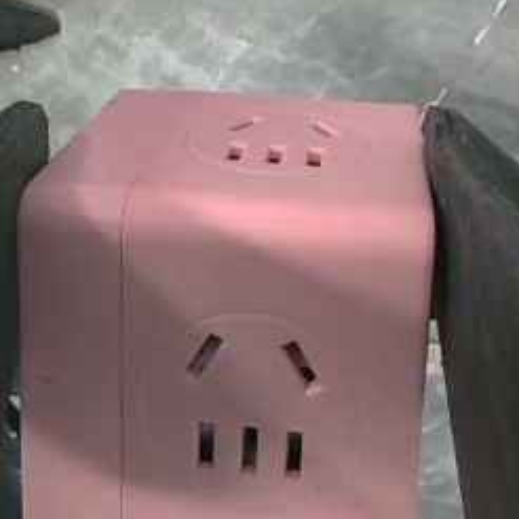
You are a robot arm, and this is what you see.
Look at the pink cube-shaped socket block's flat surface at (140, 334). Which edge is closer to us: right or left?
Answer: right
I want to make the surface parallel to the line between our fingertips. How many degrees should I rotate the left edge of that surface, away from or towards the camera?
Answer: turn it 4 degrees towards the camera
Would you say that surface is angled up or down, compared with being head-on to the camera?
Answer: down
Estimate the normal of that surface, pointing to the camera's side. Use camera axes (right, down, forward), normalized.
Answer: [-0.08, 0.41, -0.91]
